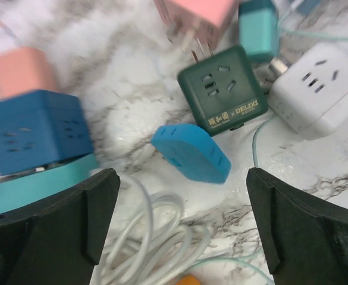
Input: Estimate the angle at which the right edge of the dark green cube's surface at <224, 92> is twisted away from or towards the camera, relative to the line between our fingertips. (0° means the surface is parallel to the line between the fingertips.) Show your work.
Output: Normal (right, down, forward): (-0.13, 0.08, -0.99)
Line between the fingertips: (1.00, -0.01, -0.08)
Result: towards the camera by 3°
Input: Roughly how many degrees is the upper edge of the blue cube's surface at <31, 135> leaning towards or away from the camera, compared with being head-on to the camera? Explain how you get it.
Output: Normal (right, down, forward): (-0.13, 0.06, -0.99)
Result: towards the camera by 3°
